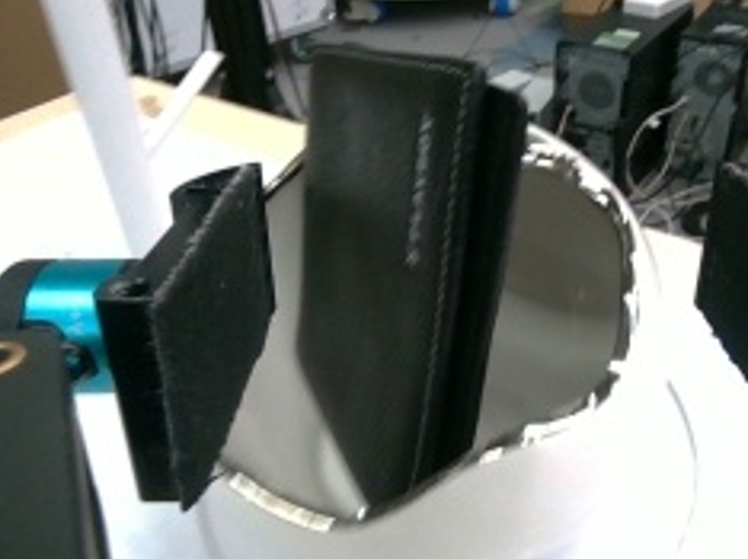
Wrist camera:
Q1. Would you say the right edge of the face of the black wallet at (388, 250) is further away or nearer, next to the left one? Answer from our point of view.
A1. nearer

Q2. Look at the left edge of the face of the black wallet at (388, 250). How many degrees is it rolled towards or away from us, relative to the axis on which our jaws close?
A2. away by 62°

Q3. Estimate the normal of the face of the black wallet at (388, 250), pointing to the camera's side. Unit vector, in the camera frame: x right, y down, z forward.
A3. [-0.91, 0.07, -0.40]

